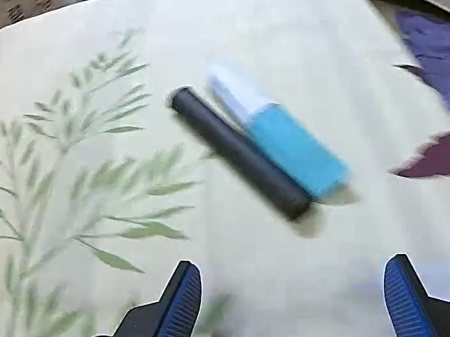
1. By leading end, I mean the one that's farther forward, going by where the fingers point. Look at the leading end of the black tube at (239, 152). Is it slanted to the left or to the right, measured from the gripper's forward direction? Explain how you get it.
Ends: left (174, 91); right (304, 212)
Axis, right to left (right, down, forward): x=-0.58, y=-0.57, z=0.58
Fingers: x=0.15, y=-0.26, z=0.95
Result: left
